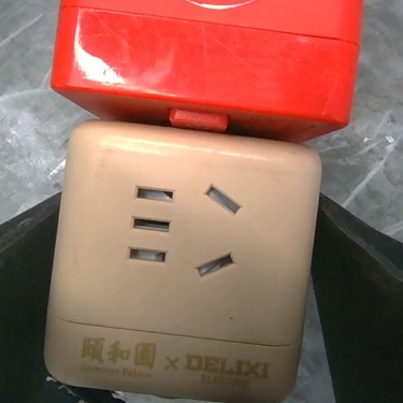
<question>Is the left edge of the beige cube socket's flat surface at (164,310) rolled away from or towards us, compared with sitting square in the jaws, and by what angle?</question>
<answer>Towards by 2 deg.</answer>
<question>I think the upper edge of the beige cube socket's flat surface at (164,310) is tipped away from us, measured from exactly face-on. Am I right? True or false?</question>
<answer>False.</answer>
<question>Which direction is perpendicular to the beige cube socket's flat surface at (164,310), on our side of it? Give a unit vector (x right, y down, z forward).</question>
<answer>x=0.01, y=0.17, z=-0.99</answer>
